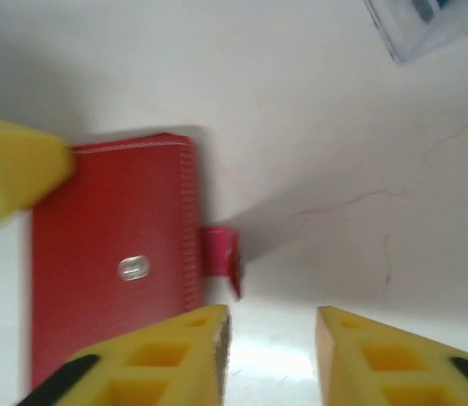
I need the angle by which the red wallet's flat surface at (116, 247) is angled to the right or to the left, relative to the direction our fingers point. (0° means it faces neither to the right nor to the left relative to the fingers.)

Left by 8°.

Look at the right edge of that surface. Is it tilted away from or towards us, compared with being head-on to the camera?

Towards.

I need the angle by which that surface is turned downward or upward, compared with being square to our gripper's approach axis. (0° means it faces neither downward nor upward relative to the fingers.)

Up by 28°.

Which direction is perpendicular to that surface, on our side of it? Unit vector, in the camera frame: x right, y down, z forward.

[-0.23, -0.02, -0.97]

